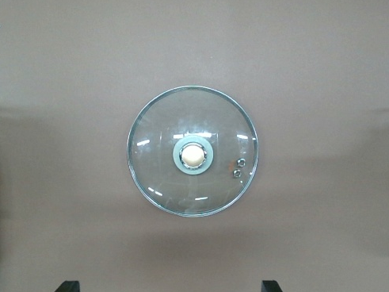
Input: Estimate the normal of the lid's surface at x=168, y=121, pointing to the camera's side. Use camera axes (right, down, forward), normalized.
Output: x=0.00, y=0.05, z=-1.00
